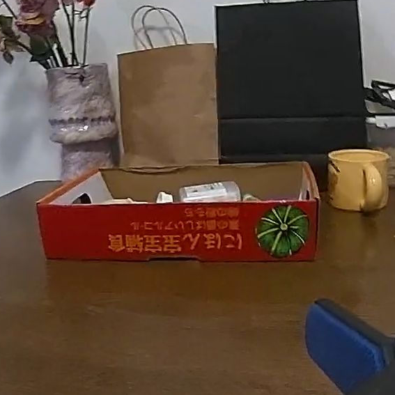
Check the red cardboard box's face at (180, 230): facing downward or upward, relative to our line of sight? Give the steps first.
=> Normal (right, down, forward): [-0.13, 0.29, -0.95]
Result: down
